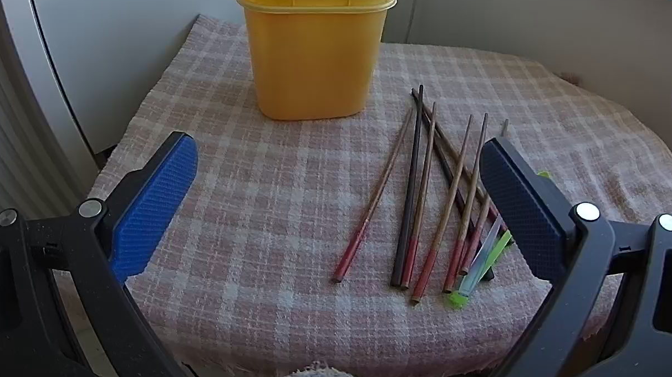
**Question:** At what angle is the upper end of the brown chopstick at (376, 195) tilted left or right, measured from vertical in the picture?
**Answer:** 24° right

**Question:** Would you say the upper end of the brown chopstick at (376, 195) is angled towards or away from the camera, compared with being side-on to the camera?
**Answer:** Away from the camera

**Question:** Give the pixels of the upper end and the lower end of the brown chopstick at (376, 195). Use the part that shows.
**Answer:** (413, 105) and (334, 282)

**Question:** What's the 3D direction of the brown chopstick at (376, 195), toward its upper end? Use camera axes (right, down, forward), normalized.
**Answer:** x=0.39, y=-0.71, z=0.58

